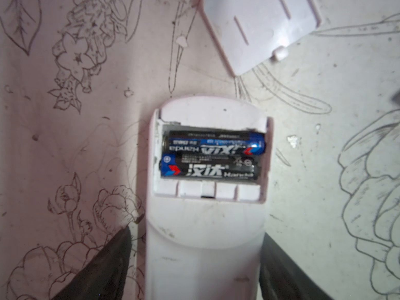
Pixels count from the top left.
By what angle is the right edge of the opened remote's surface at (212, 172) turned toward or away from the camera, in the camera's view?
away by 7 degrees
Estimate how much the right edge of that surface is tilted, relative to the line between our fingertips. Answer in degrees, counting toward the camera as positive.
0
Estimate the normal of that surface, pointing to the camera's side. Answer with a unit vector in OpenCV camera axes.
[0.06, 0.01, -1.00]
